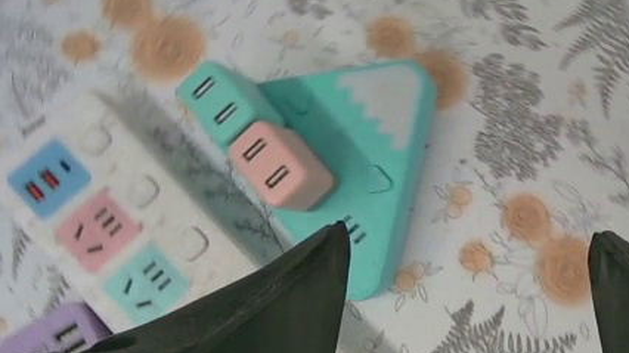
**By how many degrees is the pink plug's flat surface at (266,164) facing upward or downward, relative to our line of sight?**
9 degrees upward

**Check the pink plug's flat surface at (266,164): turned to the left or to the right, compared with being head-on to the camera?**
To the left

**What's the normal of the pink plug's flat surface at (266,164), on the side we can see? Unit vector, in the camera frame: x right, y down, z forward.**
x=-0.34, y=-0.12, z=-0.93

